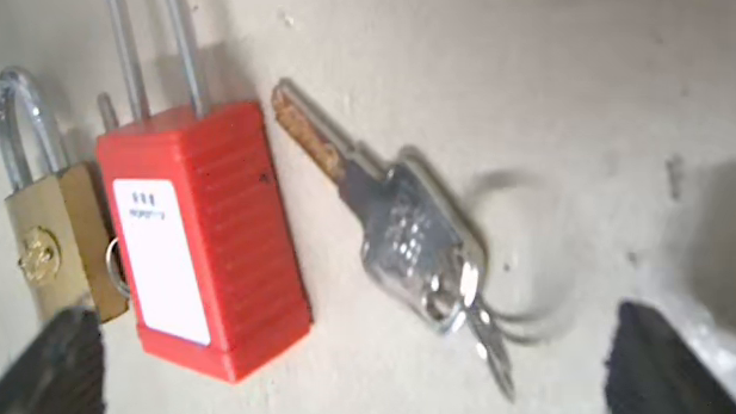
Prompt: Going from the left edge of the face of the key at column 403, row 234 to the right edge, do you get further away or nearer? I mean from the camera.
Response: Nearer.

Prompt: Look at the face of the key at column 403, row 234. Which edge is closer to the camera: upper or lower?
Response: Upper.

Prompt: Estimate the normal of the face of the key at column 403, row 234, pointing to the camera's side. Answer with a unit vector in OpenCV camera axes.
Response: [-0.70, 0.38, -0.60]

